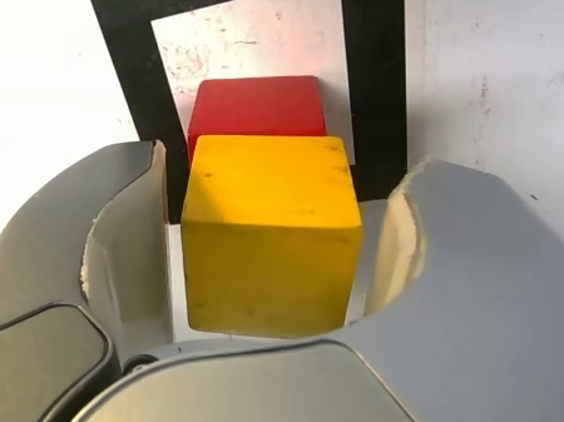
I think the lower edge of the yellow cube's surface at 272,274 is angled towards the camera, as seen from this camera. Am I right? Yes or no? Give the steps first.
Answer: Normal (right, down, forward): x=-0.01, y=0.55, z=-0.84
Result: no
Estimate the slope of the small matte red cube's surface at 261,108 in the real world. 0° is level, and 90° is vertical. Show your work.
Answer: Normal (right, down, forward): x=0.03, y=-0.77, z=-0.63
Up: x=0.03, y=0.61, z=-0.79
Result: 89 deg
